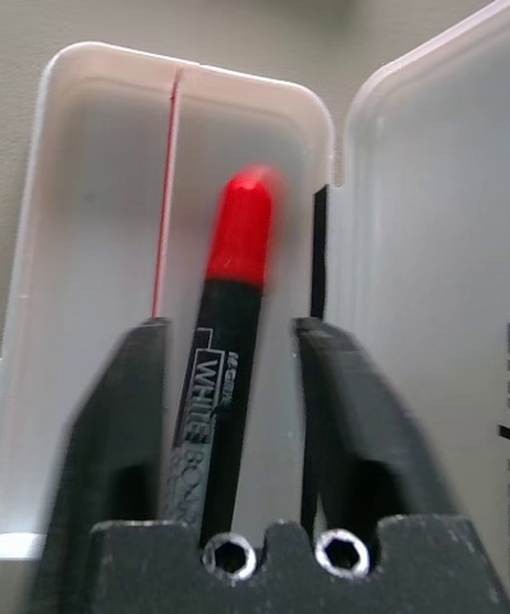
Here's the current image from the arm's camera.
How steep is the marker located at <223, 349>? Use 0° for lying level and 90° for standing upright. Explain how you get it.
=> Ends: lower <193, 542>; upper <251, 165>
Axis, upper to lower (right, down, forward): (-0.14, 0.97, -0.21)
Up: (0.31, -0.14, -0.94)
Result: 2°
